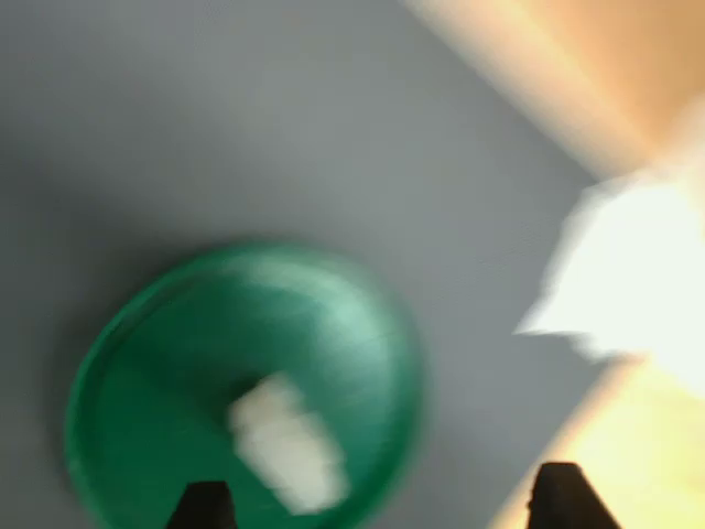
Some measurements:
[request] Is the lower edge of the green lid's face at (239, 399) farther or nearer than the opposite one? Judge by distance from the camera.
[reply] farther
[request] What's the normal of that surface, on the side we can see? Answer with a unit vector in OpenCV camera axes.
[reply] (0.25, 0.24, -0.94)
